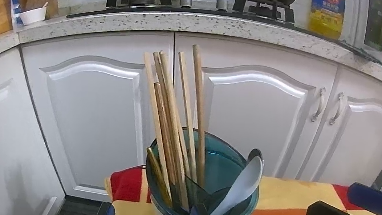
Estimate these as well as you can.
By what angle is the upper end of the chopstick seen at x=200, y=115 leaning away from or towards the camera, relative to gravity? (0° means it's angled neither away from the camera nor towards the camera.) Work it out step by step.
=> Ends: upper x=196, y=44; lower x=201, y=187
Axis, lower to upper (right, down, forward): [-0.03, -1.00, -0.01]
Up: [0.07, -0.89, -0.44]
Result: 26° away.
